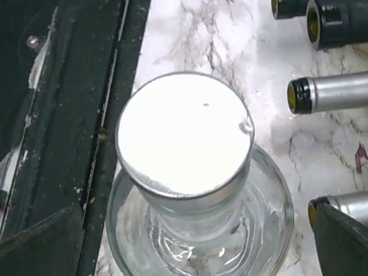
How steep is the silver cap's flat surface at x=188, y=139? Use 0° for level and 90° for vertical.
2 degrees.

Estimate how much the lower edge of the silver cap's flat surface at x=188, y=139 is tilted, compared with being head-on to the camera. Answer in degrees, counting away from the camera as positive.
-20

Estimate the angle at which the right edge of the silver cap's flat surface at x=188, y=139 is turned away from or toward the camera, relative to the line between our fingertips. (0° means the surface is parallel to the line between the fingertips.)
2 degrees away.

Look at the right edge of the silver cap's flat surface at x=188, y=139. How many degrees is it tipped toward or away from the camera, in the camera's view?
3 degrees toward.

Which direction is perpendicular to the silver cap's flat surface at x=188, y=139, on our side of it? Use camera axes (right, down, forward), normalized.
x=-0.05, y=-0.35, z=-0.94

